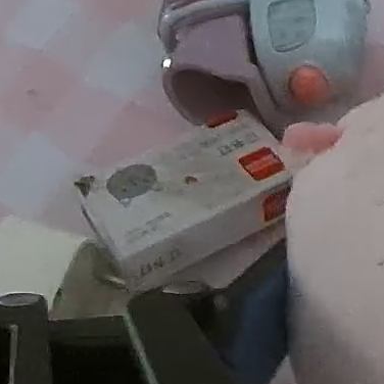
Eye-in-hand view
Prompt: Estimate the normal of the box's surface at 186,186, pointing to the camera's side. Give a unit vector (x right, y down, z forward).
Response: x=-0.09, y=-0.61, z=-0.79

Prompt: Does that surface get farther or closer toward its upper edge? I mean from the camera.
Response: Farther

